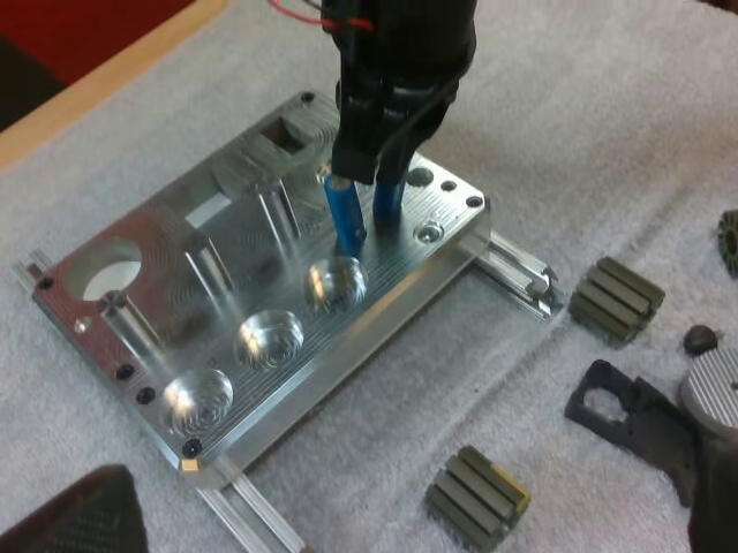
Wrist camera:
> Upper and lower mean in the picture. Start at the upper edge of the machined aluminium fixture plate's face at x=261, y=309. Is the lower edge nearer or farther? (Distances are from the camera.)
nearer
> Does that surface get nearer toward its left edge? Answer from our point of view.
nope
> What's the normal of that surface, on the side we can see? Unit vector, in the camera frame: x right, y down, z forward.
[-0.13, -0.55, -0.82]
